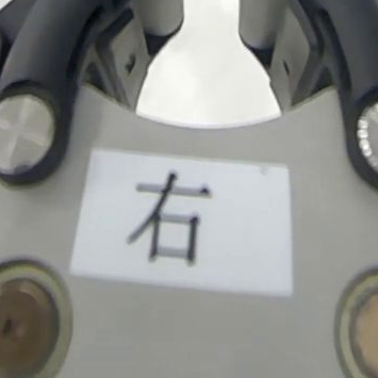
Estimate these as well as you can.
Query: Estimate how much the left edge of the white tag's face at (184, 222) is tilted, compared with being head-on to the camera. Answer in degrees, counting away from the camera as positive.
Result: -2
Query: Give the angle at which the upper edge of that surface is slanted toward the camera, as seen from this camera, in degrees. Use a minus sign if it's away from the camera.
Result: -7
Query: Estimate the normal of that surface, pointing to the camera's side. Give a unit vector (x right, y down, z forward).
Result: x=0.03, y=-0.17, z=-0.99
